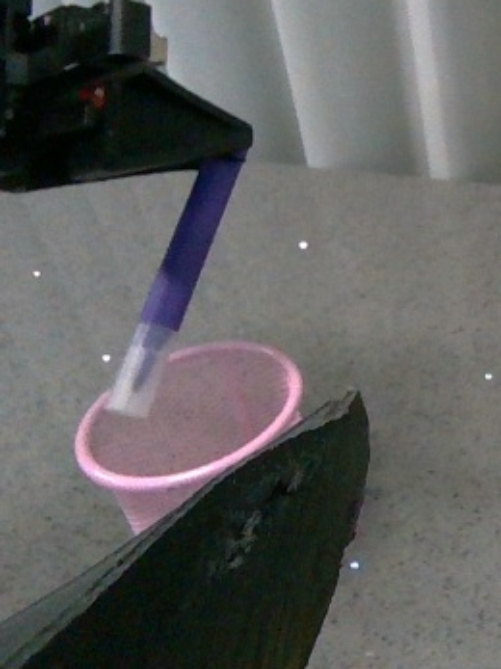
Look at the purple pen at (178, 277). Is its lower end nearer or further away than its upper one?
Further away
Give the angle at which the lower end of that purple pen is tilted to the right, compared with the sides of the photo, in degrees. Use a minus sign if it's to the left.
-21
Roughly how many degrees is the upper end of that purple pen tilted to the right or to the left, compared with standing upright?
To the right by 34°
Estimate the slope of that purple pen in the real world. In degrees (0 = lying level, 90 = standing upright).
55°
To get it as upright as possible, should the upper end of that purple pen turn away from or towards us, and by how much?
Turn it towards us by 8°
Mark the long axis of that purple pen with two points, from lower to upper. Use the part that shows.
(126, 414) and (228, 148)
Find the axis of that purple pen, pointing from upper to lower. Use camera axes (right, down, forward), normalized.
x=-0.31, y=0.90, z=0.31
